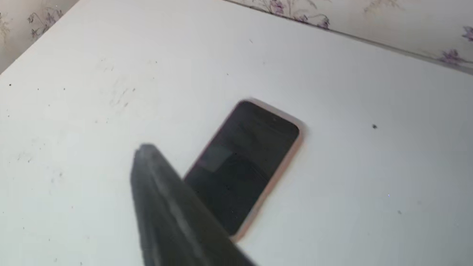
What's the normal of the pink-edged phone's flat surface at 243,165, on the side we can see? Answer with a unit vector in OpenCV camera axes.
x=-0.15, y=-0.50, z=-0.85
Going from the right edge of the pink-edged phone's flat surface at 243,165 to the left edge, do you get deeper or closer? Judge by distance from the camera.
deeper
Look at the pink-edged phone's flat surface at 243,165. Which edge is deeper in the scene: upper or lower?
upper
